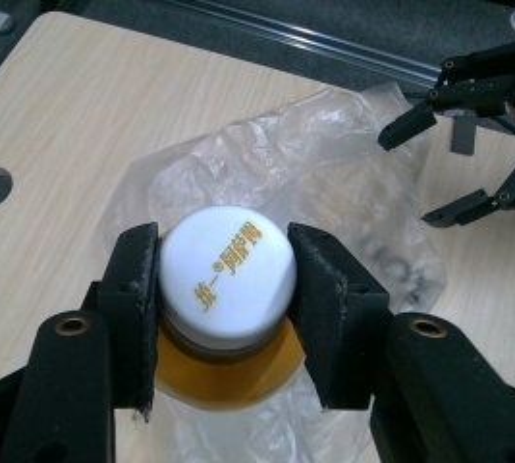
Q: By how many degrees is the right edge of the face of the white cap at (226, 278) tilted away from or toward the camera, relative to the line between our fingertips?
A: 1 degree away from the camera
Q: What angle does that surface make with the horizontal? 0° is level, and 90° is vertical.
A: 6 degrees
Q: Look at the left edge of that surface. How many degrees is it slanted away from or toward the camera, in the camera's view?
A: 6 degrees toward the camera
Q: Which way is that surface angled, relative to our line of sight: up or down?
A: up
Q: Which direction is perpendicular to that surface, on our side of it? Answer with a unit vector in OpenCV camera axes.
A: (0.17, -0.34, -0.93)
